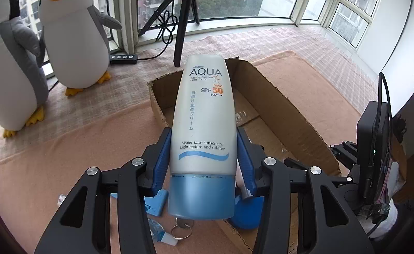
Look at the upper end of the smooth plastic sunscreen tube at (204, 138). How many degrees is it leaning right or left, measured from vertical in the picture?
3 degrees right.
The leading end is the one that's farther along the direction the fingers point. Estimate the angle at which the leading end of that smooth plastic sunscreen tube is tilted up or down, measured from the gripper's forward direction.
45 degrees up.
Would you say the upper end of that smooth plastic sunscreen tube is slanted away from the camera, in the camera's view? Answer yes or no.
Yes.
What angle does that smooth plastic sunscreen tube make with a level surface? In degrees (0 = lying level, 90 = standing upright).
14 degrees.
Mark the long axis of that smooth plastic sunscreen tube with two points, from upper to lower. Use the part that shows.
(207, 54) and (200, 220)
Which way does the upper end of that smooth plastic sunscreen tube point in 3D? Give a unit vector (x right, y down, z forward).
x=0.04, y=-0.96, z=0.29
